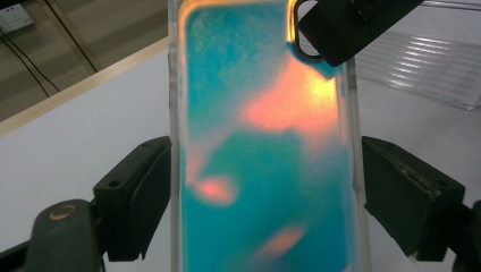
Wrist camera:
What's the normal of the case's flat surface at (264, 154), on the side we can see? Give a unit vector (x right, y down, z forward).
x=0.00, y=-0.17, z=-0.98
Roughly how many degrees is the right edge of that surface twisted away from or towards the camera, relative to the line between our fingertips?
0 degrees.
